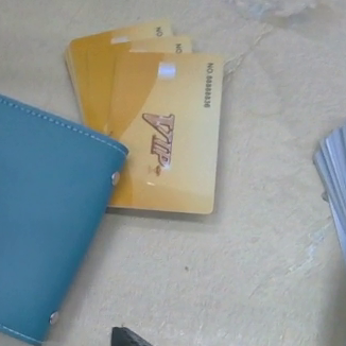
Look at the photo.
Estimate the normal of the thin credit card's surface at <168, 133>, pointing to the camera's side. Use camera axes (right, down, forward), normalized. [0.09, -0.39, -0.92]
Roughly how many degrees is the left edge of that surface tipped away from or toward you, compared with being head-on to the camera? Toward by 5°.
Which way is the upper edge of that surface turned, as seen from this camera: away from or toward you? Away.
